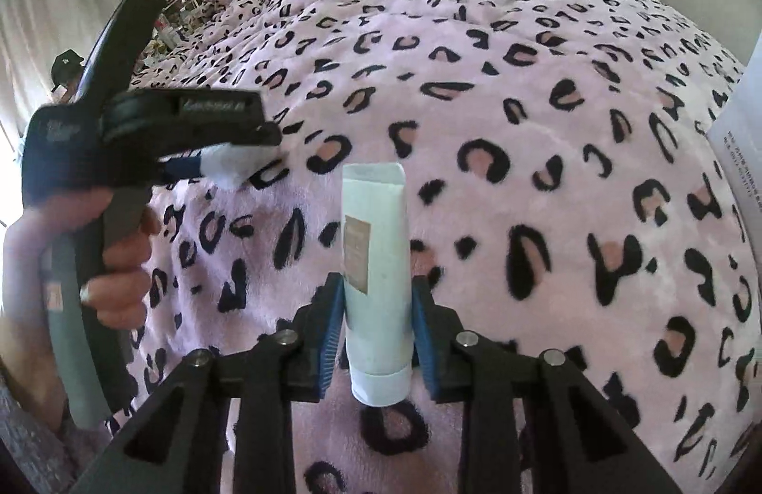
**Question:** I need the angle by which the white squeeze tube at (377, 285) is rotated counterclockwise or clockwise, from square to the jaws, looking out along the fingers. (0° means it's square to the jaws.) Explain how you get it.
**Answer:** Ends: upper (373, 163); lower (381, 406)
Axis, lower to upper (right, down, forward): (-0.03, -0.98, -0.17)
Fingers: (-0.02, -0.40, 0.92)
Result: counterclockwise by 2°

